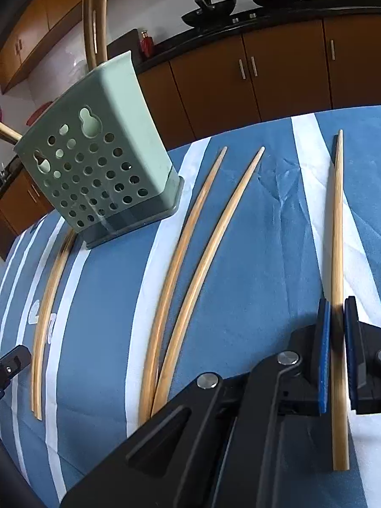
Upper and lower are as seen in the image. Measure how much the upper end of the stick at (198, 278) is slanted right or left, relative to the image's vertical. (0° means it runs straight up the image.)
right by 22 degrees

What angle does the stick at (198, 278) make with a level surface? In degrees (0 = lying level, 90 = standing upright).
1 degree

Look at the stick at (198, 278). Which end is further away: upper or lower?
upper

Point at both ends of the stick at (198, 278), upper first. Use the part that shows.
(263, 147) and (157, 416)

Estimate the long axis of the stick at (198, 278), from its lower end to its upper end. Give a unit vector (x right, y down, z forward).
[0.41, -0.80, 0.44]

